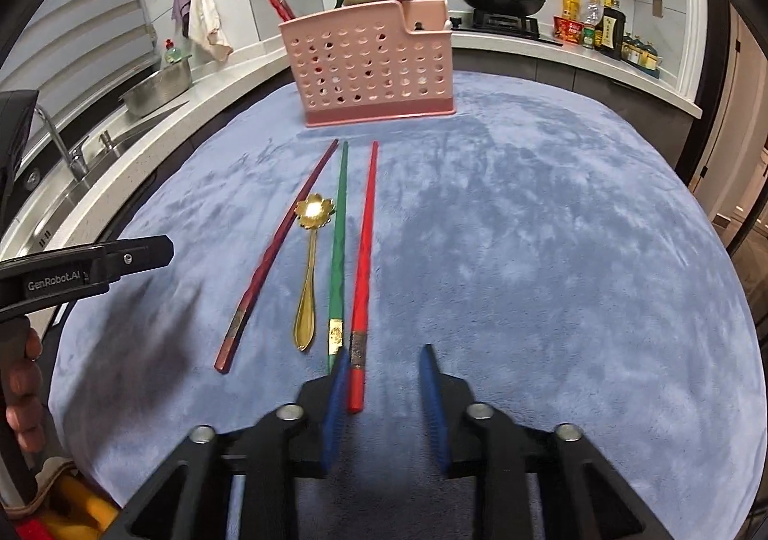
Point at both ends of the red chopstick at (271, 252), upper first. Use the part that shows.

(337, 139) and (219, 372)

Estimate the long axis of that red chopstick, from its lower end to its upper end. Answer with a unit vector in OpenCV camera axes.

(0.17, -0.78, 0.60)

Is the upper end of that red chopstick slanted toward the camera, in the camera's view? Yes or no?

No.

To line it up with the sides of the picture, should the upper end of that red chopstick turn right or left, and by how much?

Turn it 27 deg left.

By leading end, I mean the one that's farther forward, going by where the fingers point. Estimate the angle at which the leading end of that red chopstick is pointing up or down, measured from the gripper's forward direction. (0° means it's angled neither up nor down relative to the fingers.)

40 deg up.

